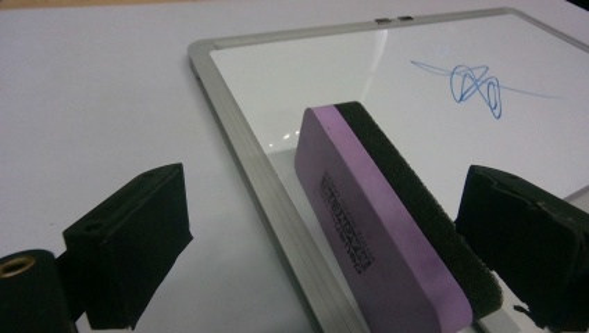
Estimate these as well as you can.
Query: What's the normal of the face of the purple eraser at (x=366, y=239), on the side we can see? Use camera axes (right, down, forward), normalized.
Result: [-0.92, 0.15, -0.37]
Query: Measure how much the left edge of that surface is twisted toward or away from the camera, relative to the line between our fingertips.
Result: away by 67°
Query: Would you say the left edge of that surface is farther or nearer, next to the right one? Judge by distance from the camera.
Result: farther
